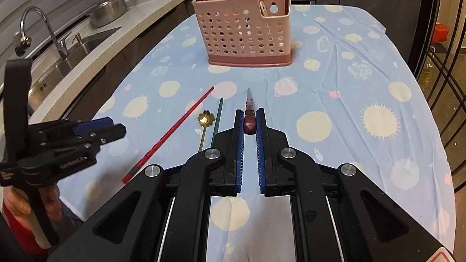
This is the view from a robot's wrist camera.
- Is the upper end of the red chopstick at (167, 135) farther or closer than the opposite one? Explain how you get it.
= Ends: upper (213, 87); lower (123, 182)
Axis, lower to upper (right, down, forward): [0.56, -0.74, 0.38]
Result: Farther.
